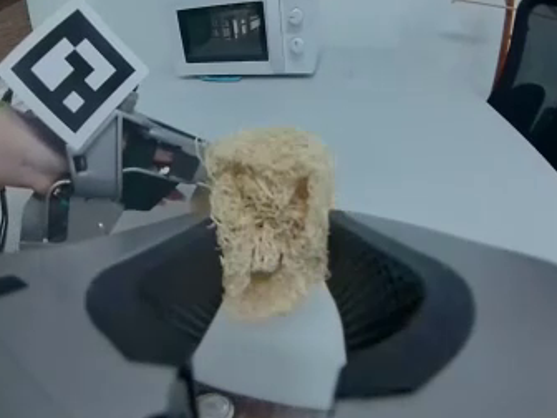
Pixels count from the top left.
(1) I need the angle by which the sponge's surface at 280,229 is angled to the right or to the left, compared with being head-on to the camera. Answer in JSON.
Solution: {"direction": "none", "degrees": 0}
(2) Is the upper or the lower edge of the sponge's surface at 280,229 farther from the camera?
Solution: Lower.
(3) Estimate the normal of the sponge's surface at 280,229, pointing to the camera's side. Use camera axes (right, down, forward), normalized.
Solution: (-0.01, 0.33, -0.94)
